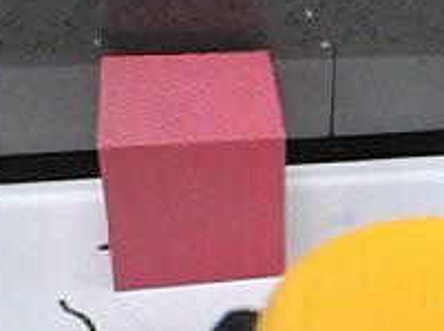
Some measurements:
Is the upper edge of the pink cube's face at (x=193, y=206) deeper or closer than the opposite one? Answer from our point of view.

closer

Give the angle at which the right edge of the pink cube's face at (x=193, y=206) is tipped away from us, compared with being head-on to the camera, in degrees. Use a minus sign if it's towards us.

3

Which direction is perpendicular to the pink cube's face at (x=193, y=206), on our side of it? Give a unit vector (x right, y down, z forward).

(0.06, 0.56, -0.82)

